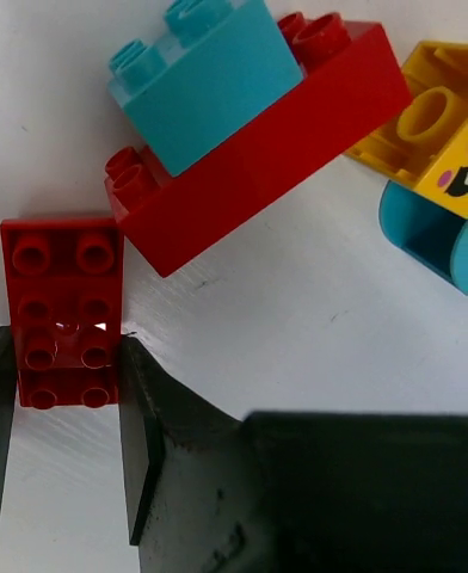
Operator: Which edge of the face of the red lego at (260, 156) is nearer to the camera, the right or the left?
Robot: Left.
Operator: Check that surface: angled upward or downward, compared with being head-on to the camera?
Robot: Down.
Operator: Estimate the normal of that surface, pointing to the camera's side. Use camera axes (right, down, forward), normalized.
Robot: x=0.31, y=0.50, z=-0.81
